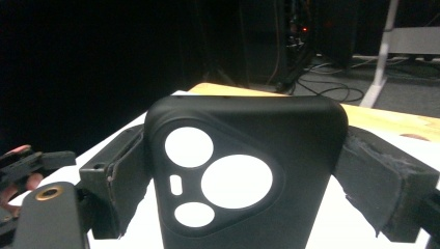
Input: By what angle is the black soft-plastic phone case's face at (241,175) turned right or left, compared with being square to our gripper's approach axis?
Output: right by 2 deg
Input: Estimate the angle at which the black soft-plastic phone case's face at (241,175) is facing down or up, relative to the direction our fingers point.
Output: down by 4 deg
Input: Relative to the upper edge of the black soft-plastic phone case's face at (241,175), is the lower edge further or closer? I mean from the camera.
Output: further
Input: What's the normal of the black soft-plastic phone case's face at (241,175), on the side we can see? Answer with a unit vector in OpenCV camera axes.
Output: x=0.03, y=0.37, z=-0.93
